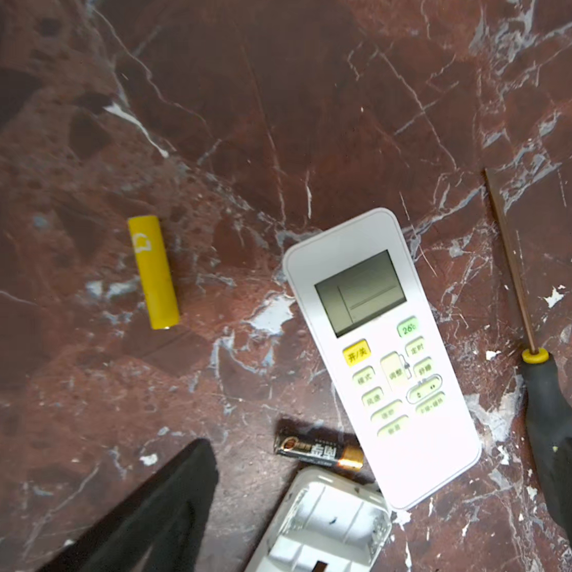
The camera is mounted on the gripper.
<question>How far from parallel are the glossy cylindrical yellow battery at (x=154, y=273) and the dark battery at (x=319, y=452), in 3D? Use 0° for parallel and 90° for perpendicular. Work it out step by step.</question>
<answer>Ends: upper (x=142, y=215); lower (x=166, y=328)
Axis, lower to upper (right, down, forward): x=-0.18, y=-0.97, z=-0.15
Other ends: right (x=364, y=461); left (x=274, y=442)
Other axis, left to right: x=0.95, y=0.32, z=0.03
Result: 61 deg</answer>
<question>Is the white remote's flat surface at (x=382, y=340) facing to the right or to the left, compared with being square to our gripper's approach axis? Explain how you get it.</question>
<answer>Normal (right, down, forward): x=-0.01, y=0.13, z=-0.99
Fingers: x=0.23, y=-0.50, z=0.84
Result: Right</answer>
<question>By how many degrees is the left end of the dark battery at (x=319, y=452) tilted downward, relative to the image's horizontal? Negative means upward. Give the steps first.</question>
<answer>Ends: left (x=274, y=442); right (x=364, y=461)
Result: -12</answer>
